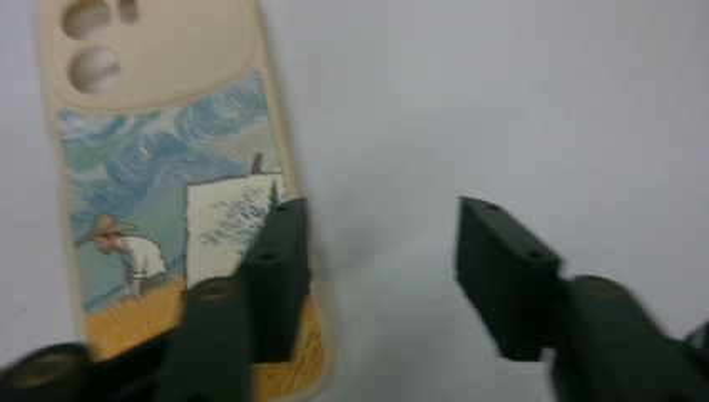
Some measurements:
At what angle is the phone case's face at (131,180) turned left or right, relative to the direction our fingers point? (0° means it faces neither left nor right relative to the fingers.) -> 6 degrees right
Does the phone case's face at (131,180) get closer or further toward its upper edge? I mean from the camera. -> further
